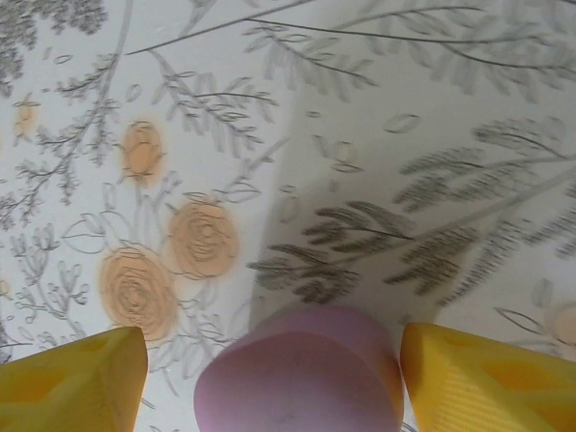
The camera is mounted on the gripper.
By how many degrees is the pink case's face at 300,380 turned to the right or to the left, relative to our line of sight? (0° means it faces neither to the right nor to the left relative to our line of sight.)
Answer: 19 deg left
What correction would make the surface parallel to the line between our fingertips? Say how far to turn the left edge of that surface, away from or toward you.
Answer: turn it 21 deg toward me
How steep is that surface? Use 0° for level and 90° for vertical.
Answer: 8 deg
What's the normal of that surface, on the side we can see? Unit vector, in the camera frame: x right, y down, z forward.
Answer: [-0.31, 0.06, -0.95]
